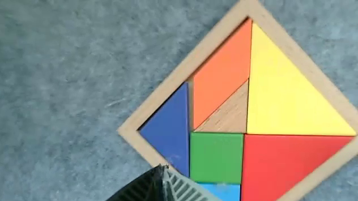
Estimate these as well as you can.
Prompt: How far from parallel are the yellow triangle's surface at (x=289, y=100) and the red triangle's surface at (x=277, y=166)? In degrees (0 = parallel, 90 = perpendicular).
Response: 2°.

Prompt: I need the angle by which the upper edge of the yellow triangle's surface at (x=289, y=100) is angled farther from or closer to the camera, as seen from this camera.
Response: Closer by 4°.

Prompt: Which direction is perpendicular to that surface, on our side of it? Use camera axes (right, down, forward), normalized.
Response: x=-0.11, y=0.05, z=-0.99

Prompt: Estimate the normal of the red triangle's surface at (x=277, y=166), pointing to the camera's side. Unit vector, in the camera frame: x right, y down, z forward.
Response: x=-0.10, y=0.08, z=-0.99

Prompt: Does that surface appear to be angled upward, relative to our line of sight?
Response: No.

